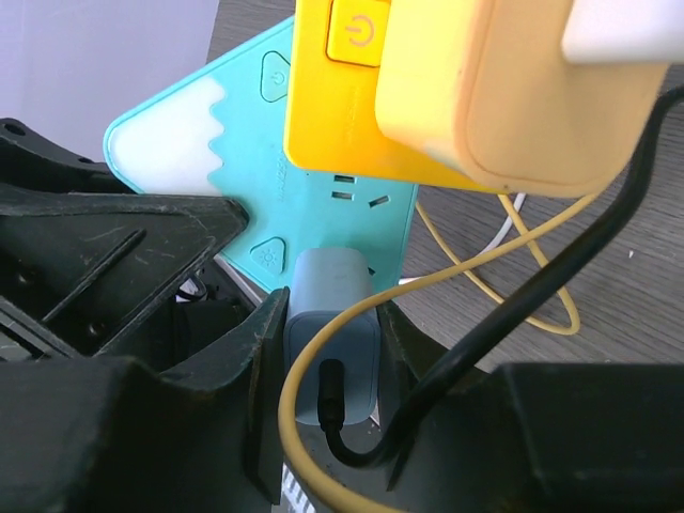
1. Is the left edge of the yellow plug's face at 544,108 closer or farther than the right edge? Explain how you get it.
Normal (right, down, forward): x=0.13, y=0.38, z=-0.92
Result: closer
